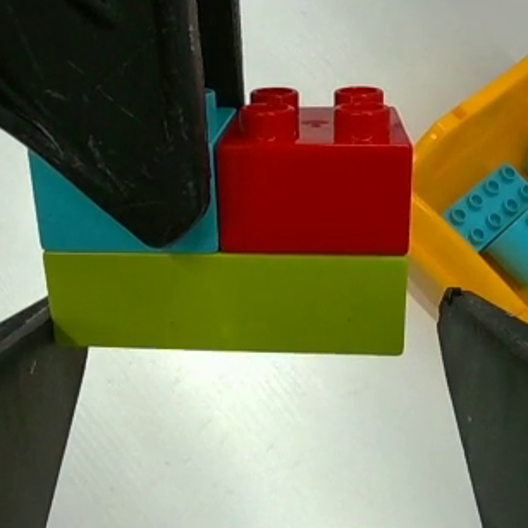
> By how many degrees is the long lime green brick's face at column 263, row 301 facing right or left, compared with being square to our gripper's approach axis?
5° left
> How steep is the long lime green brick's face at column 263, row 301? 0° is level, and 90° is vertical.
45°
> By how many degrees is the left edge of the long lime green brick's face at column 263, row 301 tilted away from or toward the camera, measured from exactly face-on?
6° away
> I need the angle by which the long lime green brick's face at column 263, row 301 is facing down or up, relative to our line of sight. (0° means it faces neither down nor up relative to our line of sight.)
27° down
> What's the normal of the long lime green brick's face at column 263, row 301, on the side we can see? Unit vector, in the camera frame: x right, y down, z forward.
(-0.09, 0.40, -0.91)
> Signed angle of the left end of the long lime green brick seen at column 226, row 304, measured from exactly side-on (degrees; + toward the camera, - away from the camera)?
-10
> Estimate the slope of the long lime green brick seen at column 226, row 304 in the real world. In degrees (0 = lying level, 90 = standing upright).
13°
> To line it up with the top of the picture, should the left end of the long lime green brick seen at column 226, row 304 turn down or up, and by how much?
Turn it 1° down
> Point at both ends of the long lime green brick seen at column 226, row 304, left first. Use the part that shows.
column 42, row 302 and column 407, row 306
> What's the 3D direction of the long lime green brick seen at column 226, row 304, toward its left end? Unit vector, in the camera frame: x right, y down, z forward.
(-0.99, 0.00, 0.11)
